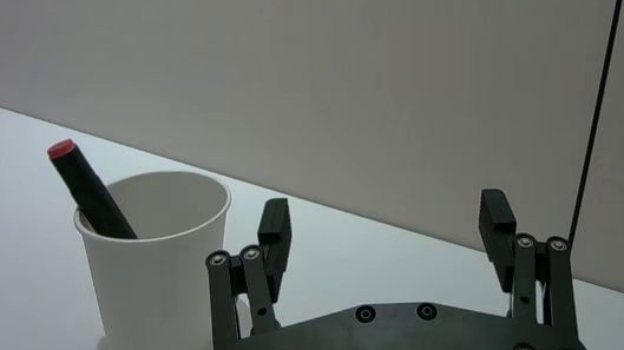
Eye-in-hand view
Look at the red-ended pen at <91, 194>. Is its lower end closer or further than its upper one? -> further
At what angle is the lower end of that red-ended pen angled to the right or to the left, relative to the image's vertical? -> 34° to the right
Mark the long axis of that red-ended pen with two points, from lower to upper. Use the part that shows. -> <125, 245> and <57, 143>
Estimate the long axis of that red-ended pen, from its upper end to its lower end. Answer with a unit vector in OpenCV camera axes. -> x=0.41, y=0.81, z=0.42
